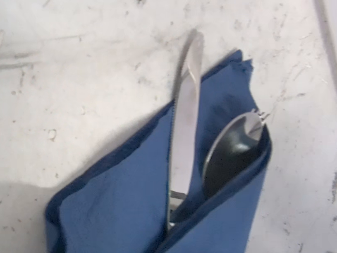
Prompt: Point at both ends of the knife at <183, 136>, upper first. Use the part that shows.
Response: <197, 31> and <171, 231>

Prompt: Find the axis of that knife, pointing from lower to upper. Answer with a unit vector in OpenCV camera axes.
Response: (0.10, -0.98, 0.17)

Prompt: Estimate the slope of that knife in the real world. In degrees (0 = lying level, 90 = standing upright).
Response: 3 deg

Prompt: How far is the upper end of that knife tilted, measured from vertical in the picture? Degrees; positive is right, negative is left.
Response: 7

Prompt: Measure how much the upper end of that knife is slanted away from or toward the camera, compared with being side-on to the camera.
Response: away by 9 deg

